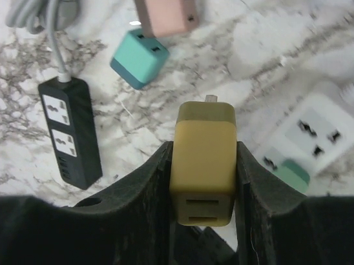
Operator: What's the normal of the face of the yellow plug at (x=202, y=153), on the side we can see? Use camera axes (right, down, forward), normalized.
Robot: [-0.10, -0.51, -0.85]
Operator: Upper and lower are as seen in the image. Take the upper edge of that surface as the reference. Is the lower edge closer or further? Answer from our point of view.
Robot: Closer.
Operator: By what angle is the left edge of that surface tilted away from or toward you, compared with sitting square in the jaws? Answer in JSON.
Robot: {"direction": "toward", "degrees": 1}
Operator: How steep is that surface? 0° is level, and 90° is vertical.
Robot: 65 degrees.
